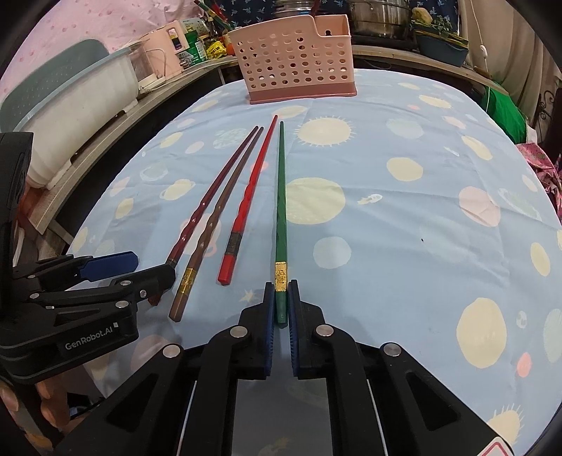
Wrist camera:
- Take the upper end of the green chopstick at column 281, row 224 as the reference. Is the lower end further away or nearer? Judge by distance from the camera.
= Nearer
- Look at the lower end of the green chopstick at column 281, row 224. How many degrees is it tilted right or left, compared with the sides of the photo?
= 0°
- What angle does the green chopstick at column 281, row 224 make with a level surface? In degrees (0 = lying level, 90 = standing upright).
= 1°
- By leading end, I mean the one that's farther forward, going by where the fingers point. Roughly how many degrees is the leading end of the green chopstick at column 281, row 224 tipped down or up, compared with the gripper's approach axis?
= Up by 39°
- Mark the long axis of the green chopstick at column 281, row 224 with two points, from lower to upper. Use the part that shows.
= column 280, row 327 and column 281, row 121
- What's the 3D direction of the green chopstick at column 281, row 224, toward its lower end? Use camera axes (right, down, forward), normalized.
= (0.00, 0.78, -0.62)
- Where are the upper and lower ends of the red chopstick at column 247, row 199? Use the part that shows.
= column 276, row 115 and column 222, row 284
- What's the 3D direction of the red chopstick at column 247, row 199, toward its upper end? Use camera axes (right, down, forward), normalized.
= (0.13, -0.80, 0.59)
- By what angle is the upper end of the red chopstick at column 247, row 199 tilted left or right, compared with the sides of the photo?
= Right by 18°
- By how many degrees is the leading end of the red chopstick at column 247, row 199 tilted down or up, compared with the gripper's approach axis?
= Up by 41°
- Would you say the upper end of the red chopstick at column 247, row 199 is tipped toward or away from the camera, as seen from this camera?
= Away
